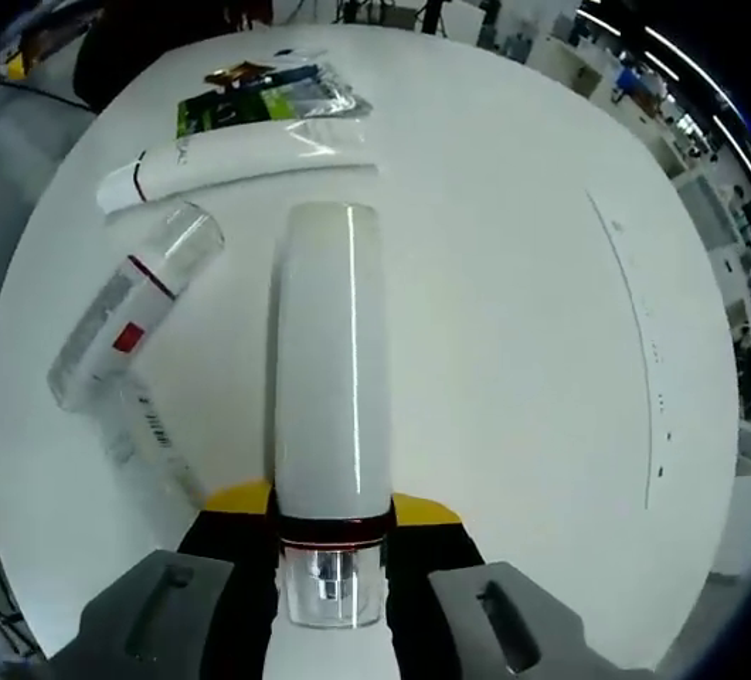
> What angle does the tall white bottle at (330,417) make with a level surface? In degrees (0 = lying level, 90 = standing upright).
1 degree
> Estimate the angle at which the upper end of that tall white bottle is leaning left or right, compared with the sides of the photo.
0 degrees
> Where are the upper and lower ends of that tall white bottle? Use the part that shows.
(331,203) and (329,628)
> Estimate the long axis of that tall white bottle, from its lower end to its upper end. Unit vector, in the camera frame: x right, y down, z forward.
[-0.04, -0.95, 0.30]
